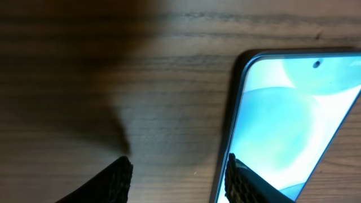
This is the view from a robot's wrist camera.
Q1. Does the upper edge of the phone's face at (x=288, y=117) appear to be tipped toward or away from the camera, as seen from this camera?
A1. toward the camera

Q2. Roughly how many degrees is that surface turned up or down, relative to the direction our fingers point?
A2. 3 deg down

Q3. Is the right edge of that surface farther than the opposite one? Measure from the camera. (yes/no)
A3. yes

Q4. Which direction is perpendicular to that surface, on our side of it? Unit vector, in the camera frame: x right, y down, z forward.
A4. (0.18, 0.48, -0.86)

